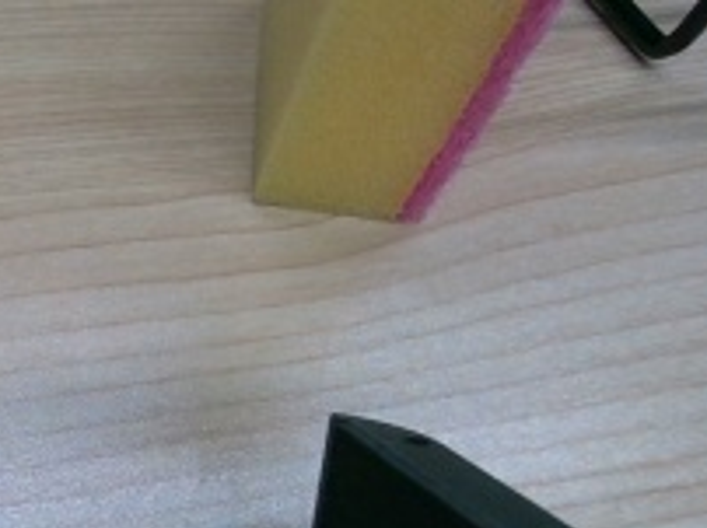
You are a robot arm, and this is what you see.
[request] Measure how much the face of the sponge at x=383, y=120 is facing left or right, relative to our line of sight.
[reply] 6 degrees right.
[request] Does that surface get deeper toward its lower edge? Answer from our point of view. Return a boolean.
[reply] True
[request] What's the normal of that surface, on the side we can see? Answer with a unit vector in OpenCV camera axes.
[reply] x=0.04, y=0.74, z=-0.67
